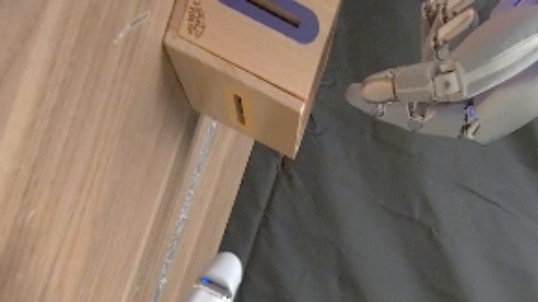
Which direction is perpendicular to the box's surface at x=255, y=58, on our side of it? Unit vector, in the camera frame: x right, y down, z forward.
[0.00, -0.26, -0.97]
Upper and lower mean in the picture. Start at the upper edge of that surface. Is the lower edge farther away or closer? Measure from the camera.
Closer
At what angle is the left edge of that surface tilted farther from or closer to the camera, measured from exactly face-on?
Farther from the camera by 1 degree
